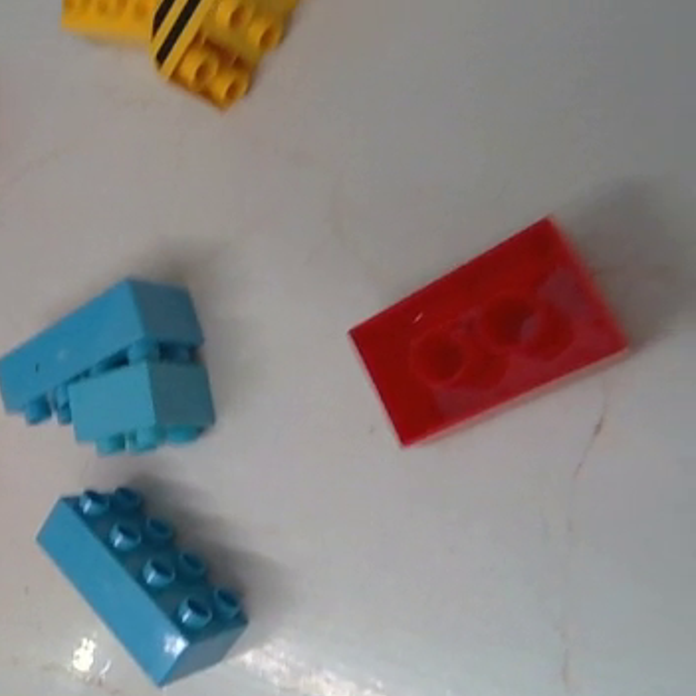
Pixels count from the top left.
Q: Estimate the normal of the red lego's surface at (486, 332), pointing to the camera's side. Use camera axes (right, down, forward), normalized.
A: (-0.39, -0.06, -0.92)
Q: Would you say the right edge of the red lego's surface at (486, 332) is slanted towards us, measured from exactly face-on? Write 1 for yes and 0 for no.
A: 1
